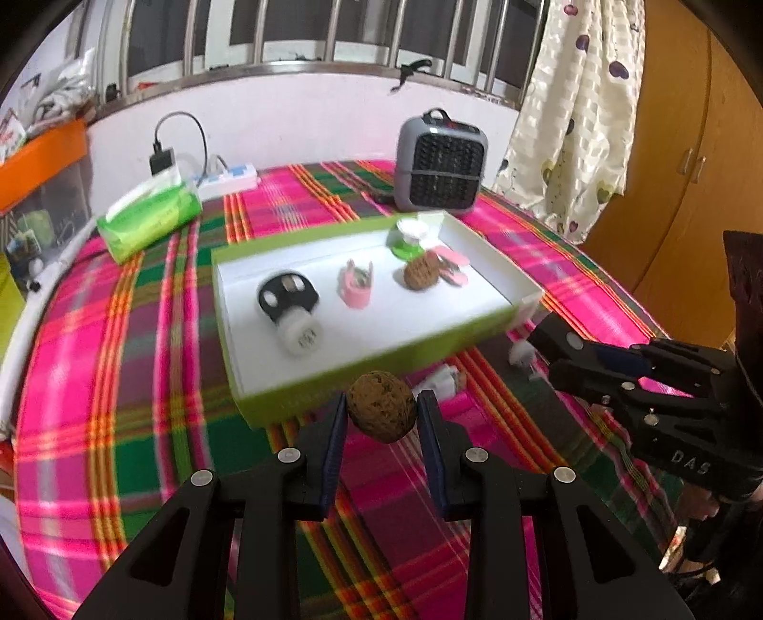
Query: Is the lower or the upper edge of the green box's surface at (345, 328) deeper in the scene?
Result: Upper.
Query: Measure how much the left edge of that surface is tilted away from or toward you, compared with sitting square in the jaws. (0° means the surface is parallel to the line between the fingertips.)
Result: Toward by 6 degrees.
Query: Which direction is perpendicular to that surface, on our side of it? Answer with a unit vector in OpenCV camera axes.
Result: (0.13, -0.72, -0.68)
